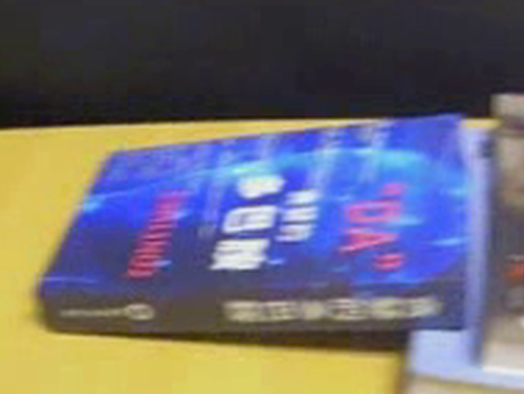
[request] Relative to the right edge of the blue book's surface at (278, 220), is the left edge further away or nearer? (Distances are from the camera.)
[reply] Further away
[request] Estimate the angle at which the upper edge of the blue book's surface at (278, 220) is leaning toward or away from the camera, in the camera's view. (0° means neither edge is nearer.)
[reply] Away by 54 deg
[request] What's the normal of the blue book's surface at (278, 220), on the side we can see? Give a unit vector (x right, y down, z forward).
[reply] [-0.23, -0.81, -0.54]
